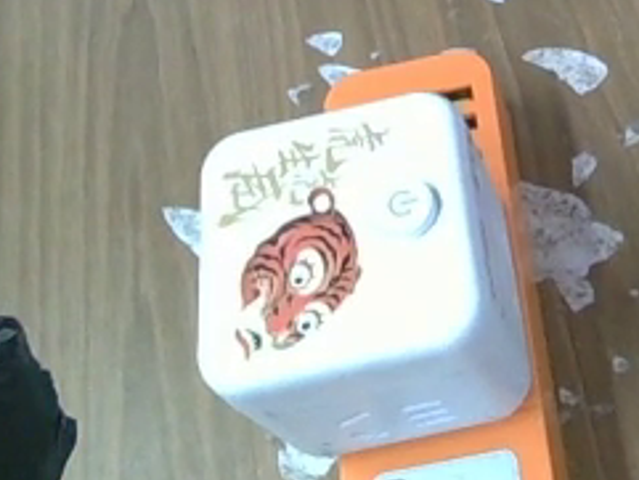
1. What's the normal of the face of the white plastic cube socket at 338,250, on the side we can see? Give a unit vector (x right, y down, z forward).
(-0.31, -0.38, -0.87)
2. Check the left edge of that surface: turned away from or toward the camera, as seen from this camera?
Away from the camera.
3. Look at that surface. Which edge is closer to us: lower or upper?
The lower edge.
